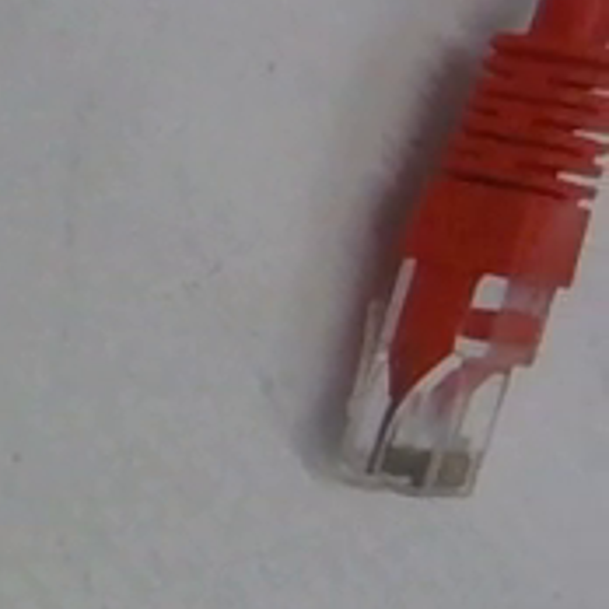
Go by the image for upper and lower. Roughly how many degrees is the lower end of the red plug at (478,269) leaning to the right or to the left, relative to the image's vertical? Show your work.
Ends: lower (389,488); upper (573,38)
Result: 22 deg left
